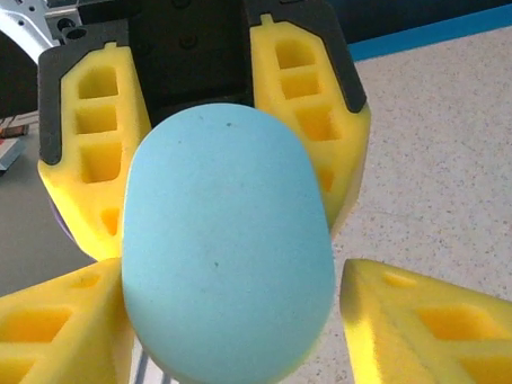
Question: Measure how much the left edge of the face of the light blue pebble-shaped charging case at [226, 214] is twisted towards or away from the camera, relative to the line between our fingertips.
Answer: 1 degree towards the camera

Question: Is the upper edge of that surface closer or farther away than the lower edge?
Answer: farther away

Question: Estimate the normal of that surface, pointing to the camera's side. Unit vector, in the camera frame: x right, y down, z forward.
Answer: (0.04, -0.45, -0.89)

